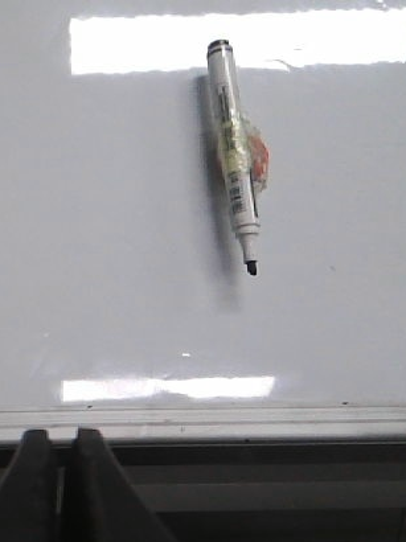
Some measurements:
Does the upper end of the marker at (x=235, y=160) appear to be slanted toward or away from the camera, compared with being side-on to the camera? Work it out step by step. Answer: Ends: upper (x=216, y=40); lower (x=253, y=274)
Axis, lower to upper (right, down, forward): [-0.14, -0.96, 0.26]
Result: away
